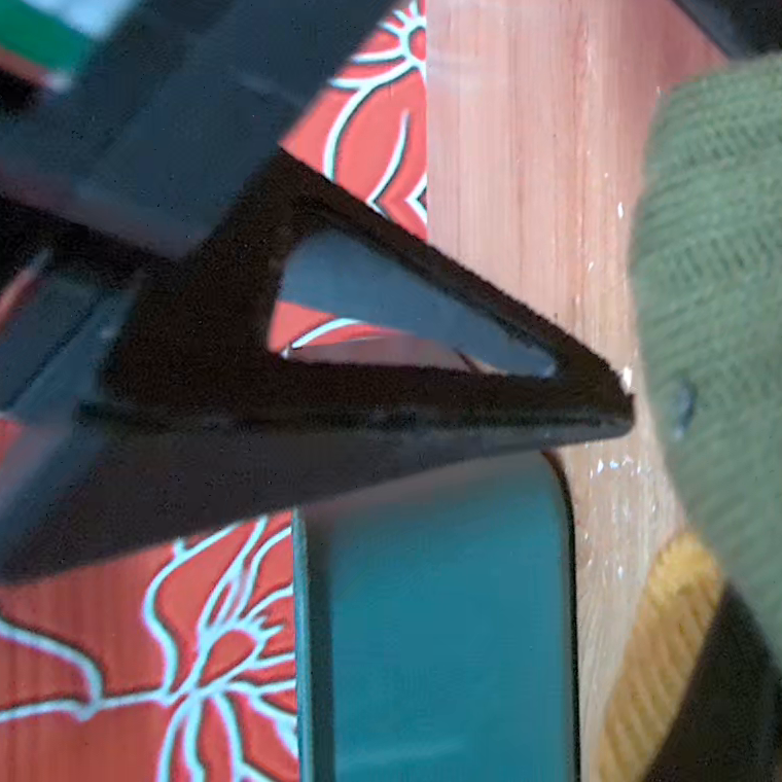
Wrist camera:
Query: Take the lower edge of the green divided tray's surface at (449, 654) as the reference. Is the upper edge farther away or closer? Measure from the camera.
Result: Closer.
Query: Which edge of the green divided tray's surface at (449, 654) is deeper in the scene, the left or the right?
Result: Right.
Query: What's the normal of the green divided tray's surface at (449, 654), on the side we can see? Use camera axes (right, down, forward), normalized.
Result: [0.25, 0.22, -0.94]
